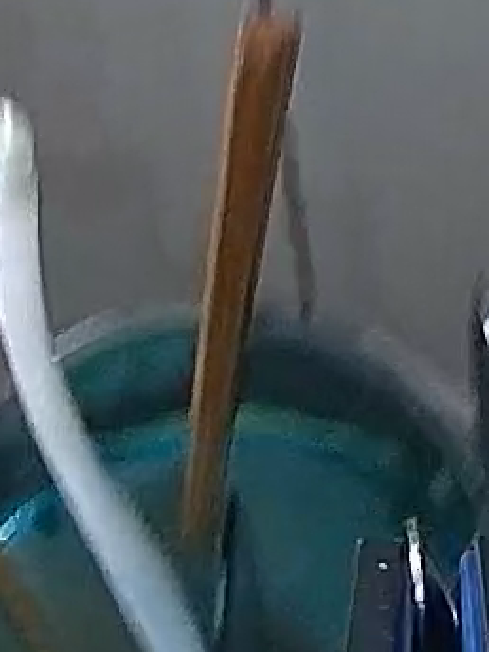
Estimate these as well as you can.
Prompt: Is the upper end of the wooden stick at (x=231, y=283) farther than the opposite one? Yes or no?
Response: no

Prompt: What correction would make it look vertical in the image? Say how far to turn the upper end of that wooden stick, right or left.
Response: turn it 9 deg left

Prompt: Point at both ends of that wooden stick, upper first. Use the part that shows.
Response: (x=275, y=12) and (x=193, y=554)

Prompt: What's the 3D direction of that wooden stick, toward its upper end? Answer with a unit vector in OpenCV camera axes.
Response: x=0.14, y=-0.88, z=-0.45

